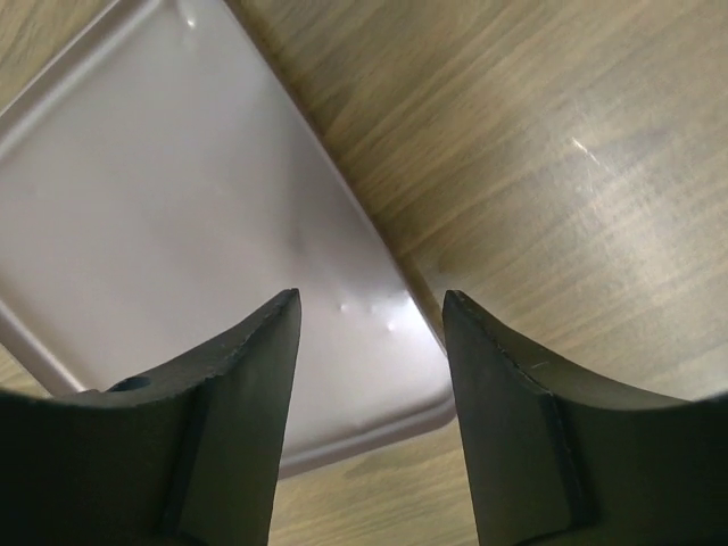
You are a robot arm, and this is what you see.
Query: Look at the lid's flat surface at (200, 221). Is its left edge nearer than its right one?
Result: no
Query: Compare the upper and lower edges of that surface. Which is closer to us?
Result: upper
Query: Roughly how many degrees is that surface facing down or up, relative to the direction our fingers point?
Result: up by 30 degrees
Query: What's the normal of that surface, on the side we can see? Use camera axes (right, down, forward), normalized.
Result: x=-0.21, y=0.35, z=-0.91
